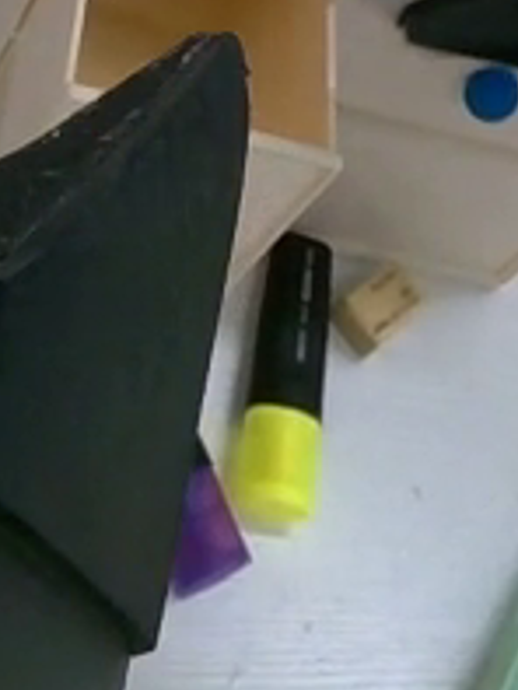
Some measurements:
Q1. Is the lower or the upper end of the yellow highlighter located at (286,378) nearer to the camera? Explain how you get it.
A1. Ends: upper (304,234); lower (266,531)
Axis, lower to upper (right, down, forward): (0.11, -0.86, 0.49)
Result: the lower end

